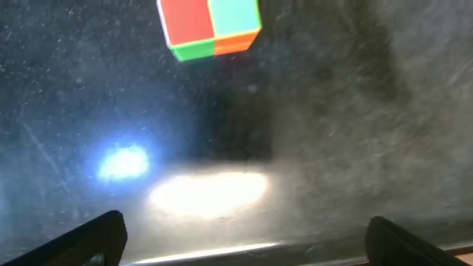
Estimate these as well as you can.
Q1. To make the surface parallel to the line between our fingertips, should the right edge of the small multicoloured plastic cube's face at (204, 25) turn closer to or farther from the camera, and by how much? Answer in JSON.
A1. {"turn": "closer", "degrees": 7}

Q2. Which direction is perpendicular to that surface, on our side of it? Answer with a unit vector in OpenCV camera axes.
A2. x=0.08, y=0.12, z=-0.99

